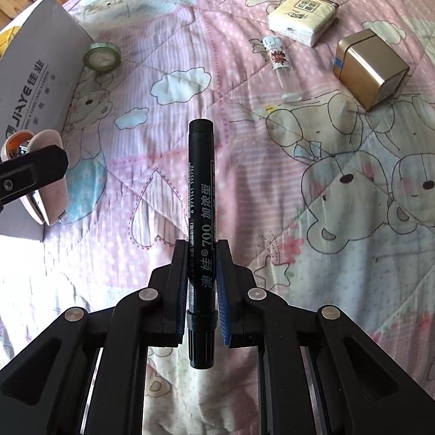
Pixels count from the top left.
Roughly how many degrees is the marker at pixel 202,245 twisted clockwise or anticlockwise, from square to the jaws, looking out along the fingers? 0 deg
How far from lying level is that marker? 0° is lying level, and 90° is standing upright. 1 deg
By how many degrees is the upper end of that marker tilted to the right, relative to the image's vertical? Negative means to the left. 0
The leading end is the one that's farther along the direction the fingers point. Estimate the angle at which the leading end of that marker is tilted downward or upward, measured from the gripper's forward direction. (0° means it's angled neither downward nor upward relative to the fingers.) 61 deg up
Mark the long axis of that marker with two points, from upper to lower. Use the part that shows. 201,118 and 202,369
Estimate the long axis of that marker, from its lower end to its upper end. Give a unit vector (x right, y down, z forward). (-0.02, -0.99, 0.10)
